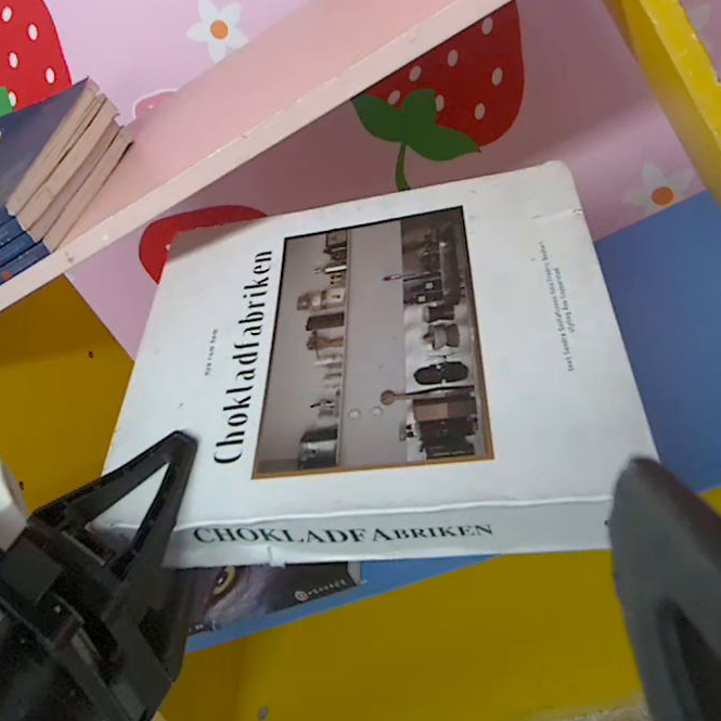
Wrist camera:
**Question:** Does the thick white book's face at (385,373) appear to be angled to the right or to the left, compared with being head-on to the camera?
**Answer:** left

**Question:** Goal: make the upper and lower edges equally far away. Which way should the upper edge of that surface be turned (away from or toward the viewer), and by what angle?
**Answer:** turn it toward the viewer by 37°

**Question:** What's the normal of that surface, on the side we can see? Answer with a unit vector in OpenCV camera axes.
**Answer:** [-0.33, -0.59, -0.74]

